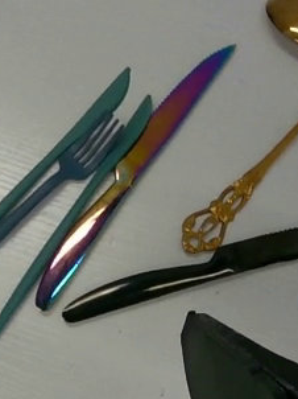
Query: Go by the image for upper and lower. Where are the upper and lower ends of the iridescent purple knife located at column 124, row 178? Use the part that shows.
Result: column 225, row 39 and column 33, row 303
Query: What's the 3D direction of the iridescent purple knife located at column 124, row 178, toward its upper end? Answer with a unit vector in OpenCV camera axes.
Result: [0.54, -0.77, 0.32]
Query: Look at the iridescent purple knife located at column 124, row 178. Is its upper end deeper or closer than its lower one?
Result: deeper
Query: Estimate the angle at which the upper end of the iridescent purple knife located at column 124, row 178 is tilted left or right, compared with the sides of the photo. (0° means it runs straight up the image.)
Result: right by 36 degrees
